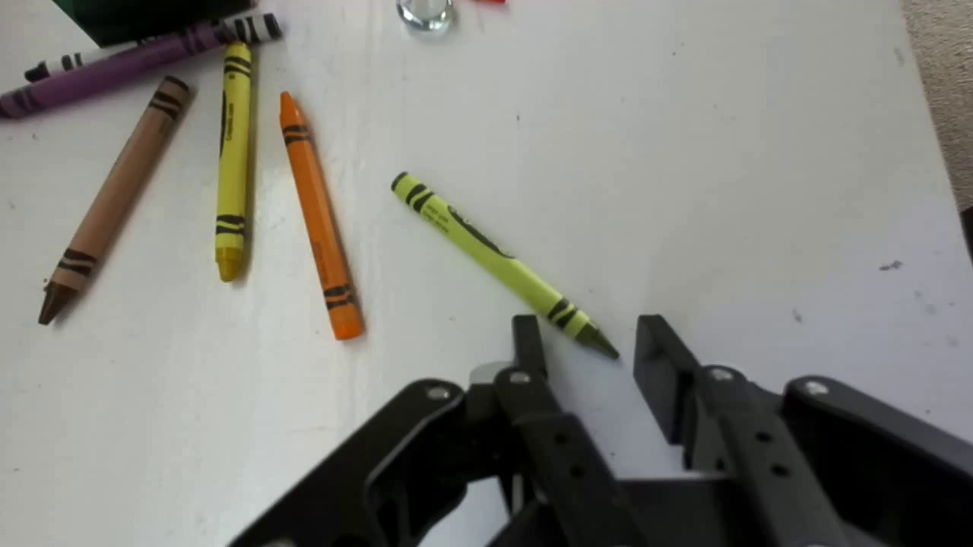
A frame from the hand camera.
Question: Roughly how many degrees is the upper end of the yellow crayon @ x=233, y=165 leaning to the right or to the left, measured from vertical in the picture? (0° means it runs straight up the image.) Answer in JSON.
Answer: {"direction": "right", "degrees": 3}

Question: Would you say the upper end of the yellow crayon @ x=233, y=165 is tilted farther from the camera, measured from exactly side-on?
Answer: Yep.

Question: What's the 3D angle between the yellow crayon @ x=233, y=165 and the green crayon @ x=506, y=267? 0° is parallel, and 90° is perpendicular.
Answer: 45°.

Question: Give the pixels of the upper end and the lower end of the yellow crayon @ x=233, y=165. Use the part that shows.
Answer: x=240, y=42 and x=226, y=281

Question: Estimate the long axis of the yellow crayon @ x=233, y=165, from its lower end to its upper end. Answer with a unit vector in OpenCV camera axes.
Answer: [-0.07, -0.96, 0.28]

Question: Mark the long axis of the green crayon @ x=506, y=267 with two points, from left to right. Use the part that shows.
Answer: x=395, y=178 and x=617, y=357

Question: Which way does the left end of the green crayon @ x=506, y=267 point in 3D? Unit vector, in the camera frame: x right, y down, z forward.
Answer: [-0.76, -0.62, 0.19]

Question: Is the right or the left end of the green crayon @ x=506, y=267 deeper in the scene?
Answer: Left.

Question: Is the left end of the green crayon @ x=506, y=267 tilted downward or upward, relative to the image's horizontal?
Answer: Up.

